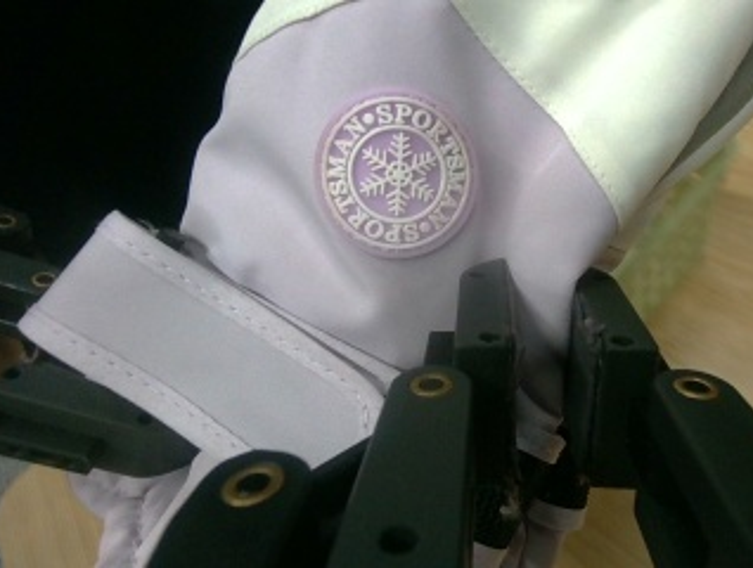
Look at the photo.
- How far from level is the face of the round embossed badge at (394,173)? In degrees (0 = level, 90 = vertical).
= 44°
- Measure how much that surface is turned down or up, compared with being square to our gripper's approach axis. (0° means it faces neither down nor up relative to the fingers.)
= up by 13°
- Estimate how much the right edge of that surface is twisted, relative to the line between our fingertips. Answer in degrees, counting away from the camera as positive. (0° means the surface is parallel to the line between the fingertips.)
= 1
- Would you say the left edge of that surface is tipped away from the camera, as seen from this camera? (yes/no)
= yes
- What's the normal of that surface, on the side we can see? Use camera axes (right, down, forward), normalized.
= (-0.19, 0.09, -0.98)
